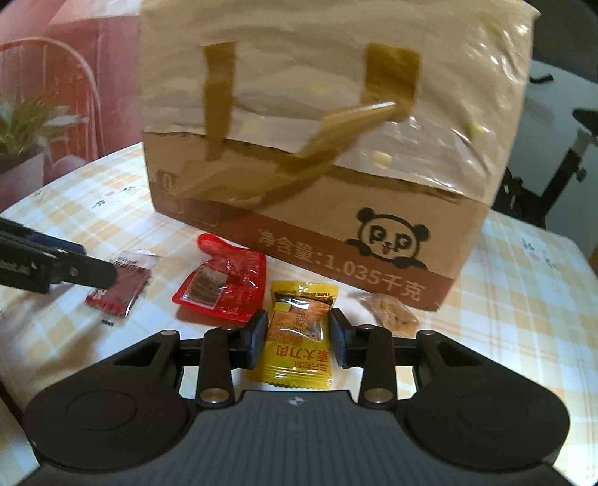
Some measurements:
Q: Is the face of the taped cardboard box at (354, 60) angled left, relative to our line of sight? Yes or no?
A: Yes
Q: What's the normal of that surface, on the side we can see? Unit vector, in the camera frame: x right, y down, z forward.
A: [-0.43, 0.51, -0.74]
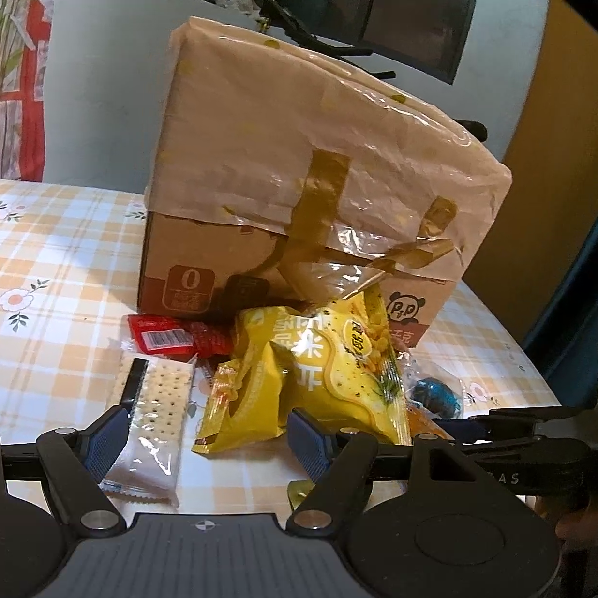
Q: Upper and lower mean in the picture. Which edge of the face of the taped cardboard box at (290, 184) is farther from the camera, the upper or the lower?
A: The lower edge
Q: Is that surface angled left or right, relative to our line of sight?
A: Right
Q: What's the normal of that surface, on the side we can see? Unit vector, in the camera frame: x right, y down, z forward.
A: [0.24, 0.62, -0.75]
